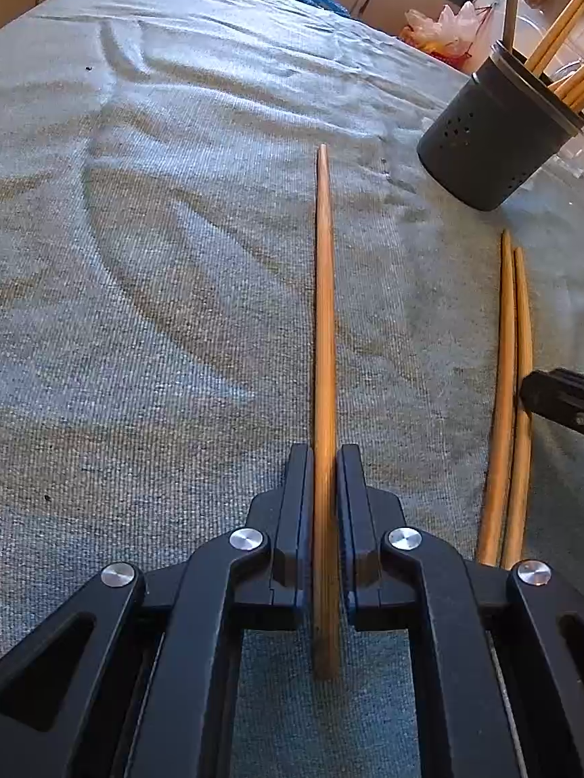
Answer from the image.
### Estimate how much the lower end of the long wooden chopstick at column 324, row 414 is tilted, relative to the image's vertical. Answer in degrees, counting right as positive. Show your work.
Ends: lower column 326, row 681; upper column 323, row 144
Result: 0

